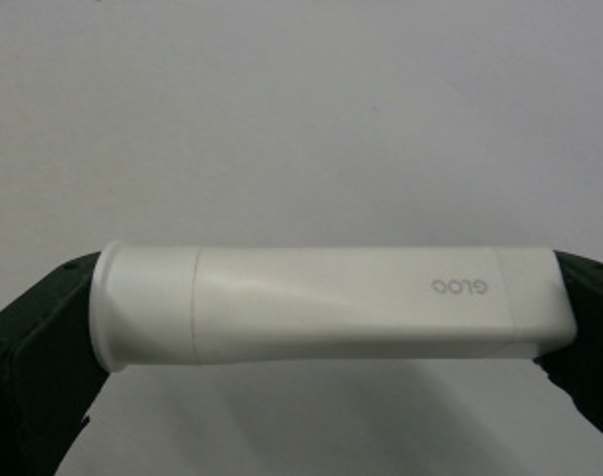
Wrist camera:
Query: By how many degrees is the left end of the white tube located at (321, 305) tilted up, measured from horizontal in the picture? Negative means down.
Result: 0
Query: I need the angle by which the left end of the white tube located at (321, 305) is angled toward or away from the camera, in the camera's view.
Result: toward the camera by 6 degrees
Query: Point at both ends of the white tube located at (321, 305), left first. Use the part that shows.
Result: (91, 306) and (572, 304)
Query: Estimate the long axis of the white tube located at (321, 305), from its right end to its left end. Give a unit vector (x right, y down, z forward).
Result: x=-1.00, y=0.00, z=-0.04
